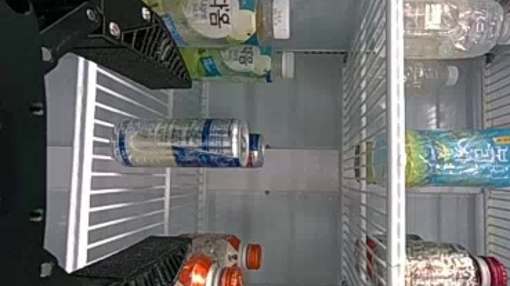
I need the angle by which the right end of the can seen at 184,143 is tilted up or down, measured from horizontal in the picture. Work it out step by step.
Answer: Ends: right 248,142; left 111,144
Result: 1 degree up
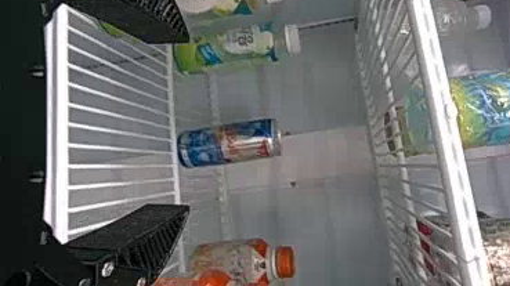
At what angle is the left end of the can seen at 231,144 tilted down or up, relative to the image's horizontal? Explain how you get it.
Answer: Ends: left 178,154; right 280,134
Result: 11 degrees down
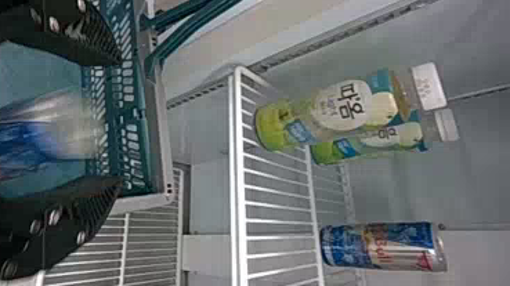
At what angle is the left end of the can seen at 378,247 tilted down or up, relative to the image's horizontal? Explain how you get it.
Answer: Ends: left 321,246; right 443,248
Result: 1 degree up
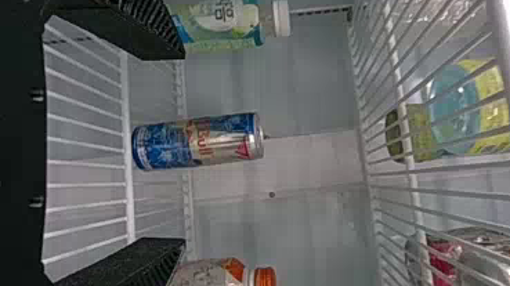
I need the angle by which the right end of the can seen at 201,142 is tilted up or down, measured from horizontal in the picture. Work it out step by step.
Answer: Ends: right 263,135; left 132,151
Result: 7 degrees up
